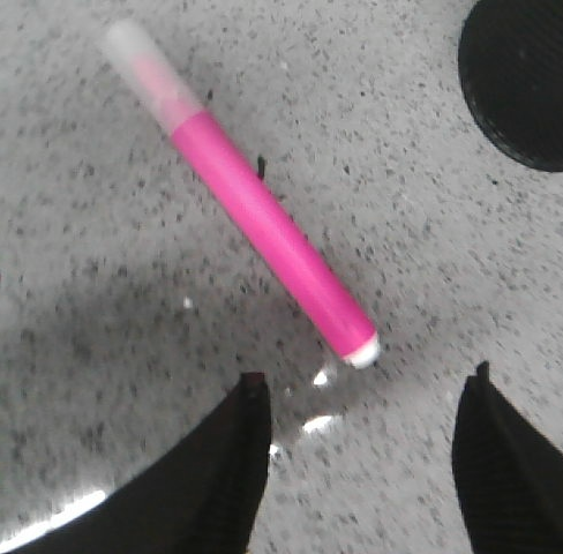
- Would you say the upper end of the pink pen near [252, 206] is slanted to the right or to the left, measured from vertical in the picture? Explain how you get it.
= Ends: upper [111, 26]; lower [373, 361]
Result: Left
